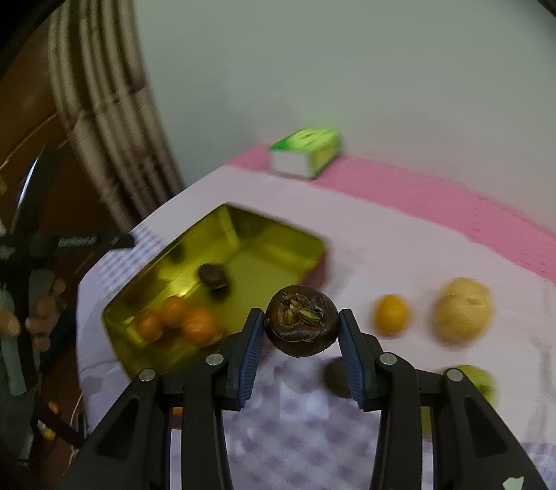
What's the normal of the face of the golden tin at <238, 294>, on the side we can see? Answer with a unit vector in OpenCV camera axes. (-0.16, -0.70, -0.70)
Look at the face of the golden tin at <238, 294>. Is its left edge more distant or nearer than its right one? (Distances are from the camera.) More distant
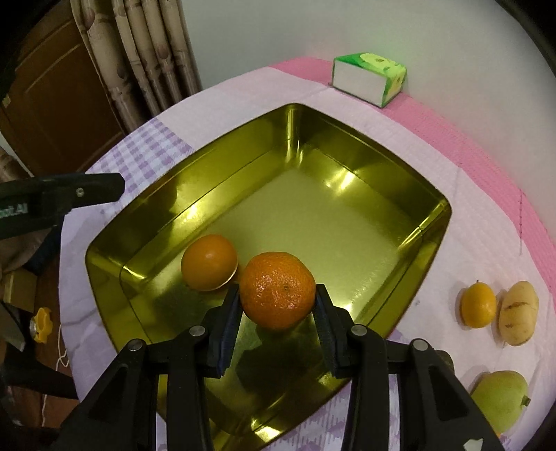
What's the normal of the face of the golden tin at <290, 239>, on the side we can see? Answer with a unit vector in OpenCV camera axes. (-0.03, -0.48, -0.88)
